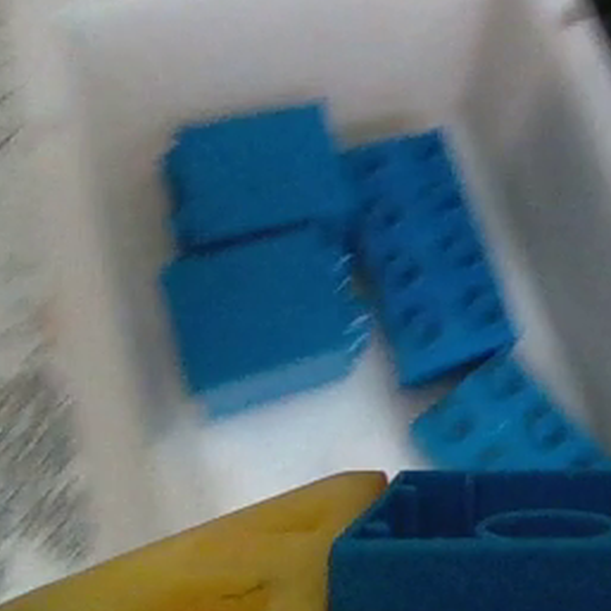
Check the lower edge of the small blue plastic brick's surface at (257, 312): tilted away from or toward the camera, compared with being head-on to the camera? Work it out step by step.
Normal (right, down, forward): x=-0.02, y=-0.33, z=-0.94
Result: toward the camera
